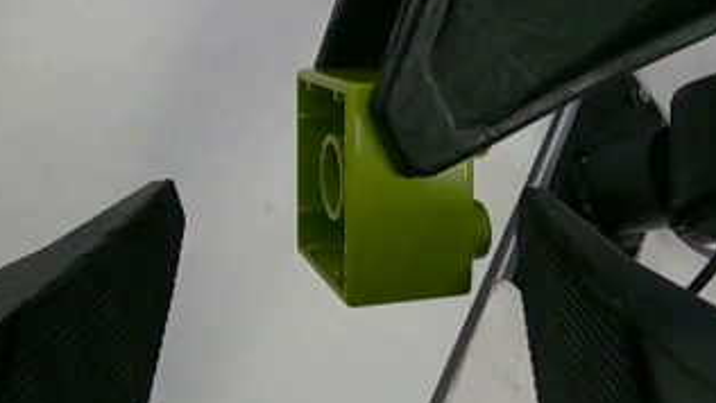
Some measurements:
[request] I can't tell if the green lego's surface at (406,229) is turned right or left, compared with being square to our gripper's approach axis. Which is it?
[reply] Right.
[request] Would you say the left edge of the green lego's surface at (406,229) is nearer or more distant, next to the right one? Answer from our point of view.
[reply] Nearer.
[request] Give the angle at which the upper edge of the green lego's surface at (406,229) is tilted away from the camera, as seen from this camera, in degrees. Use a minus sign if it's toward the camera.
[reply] -17
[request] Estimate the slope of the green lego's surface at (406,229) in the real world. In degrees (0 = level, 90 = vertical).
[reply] 33°.
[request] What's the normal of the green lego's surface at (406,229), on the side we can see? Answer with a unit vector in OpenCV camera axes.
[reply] (0.23, 0.25, -0.94)
